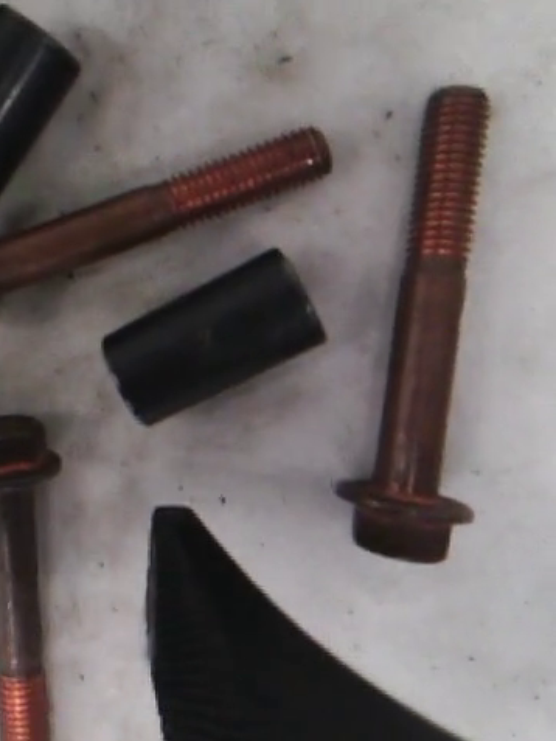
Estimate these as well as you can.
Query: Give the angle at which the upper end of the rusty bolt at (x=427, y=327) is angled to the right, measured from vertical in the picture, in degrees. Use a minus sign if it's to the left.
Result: 8
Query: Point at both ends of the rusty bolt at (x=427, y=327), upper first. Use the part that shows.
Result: (x=460, y=87) and (x=398, y=558)
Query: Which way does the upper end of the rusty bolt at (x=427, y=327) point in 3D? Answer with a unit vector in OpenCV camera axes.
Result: x=0.12, y=-0.99, z=-0.04
